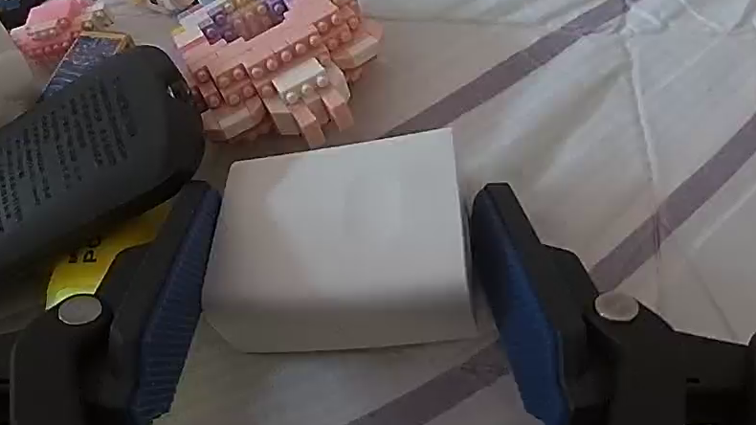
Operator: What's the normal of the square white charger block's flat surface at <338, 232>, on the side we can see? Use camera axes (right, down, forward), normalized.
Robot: x=-0.15, y=-0.54, z=-0.83
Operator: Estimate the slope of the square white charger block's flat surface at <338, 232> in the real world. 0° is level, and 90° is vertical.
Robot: 4°
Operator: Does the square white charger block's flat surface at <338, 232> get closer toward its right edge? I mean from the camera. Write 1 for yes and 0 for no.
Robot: 1
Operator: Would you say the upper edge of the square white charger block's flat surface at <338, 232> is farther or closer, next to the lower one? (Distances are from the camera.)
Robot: farther
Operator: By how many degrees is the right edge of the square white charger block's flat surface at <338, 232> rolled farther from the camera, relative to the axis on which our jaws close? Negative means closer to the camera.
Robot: -11
